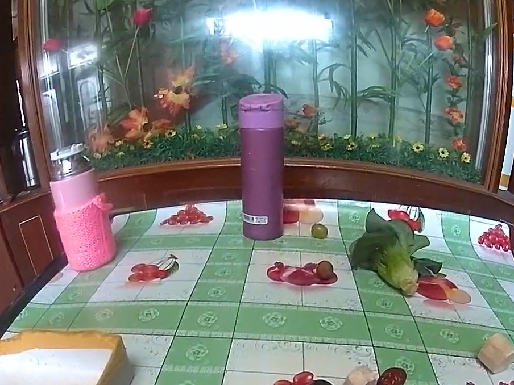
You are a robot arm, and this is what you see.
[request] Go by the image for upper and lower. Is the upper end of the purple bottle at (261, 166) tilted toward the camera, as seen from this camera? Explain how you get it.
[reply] Ends: upper (259, 93); lower (263, 239)
Axis, lower to upper (right, down, forward): x=-0.02, y=-0.96, z=-0.27
Result: yes
